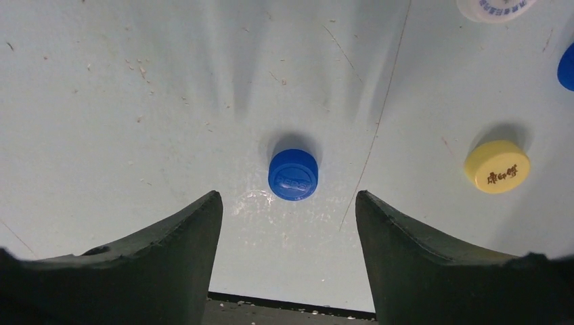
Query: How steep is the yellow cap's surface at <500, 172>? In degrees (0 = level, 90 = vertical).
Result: 2°
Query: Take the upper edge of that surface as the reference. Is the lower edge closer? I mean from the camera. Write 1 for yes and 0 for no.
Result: 0
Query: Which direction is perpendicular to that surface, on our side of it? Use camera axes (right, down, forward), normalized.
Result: (-0.10, 0.52, -0.85)
